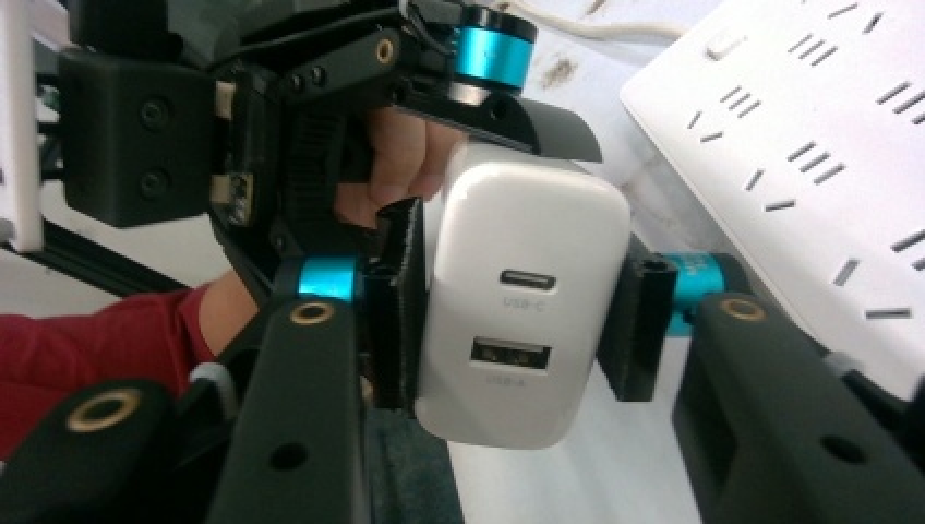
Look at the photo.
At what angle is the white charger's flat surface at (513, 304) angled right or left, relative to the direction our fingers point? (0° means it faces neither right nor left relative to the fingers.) 1° left
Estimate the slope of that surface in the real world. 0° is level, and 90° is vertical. 67°
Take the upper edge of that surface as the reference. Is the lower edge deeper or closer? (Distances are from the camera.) Deeper
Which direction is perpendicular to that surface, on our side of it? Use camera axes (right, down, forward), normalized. [-0.02, 0.27, -0.96]
